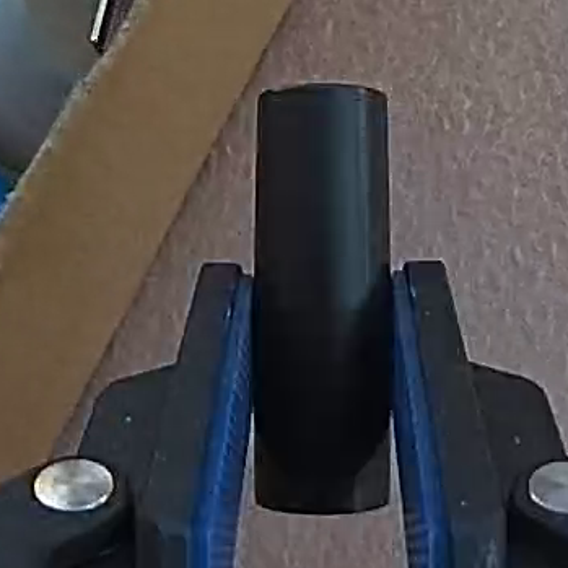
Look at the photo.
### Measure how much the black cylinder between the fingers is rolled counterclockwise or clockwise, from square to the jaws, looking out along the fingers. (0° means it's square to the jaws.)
0°

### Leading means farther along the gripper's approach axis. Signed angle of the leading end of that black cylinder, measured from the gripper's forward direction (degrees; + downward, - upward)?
-63

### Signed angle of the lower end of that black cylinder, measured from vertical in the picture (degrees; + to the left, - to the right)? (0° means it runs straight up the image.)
0

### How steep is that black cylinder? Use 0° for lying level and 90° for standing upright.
14°

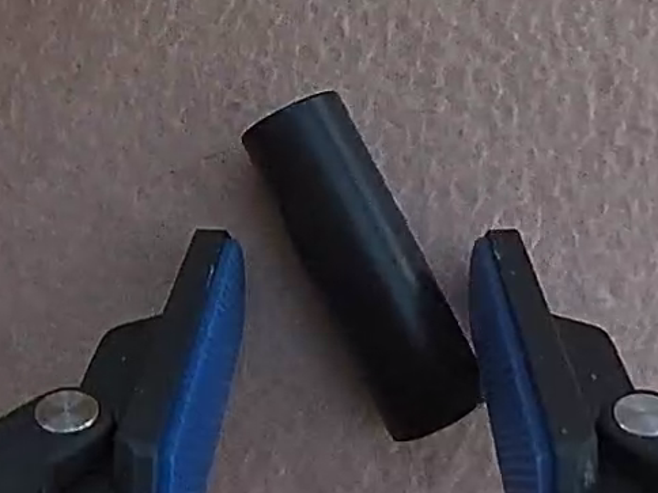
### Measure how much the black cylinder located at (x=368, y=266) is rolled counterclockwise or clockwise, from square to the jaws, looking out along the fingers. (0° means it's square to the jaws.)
CCW by 29°

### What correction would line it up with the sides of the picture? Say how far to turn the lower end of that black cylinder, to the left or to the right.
Turn it left by 27°

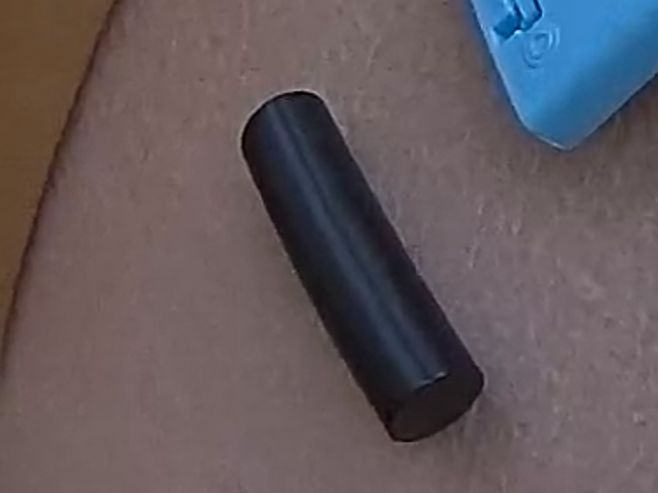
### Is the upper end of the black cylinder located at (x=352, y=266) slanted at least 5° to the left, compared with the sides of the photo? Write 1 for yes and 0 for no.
1

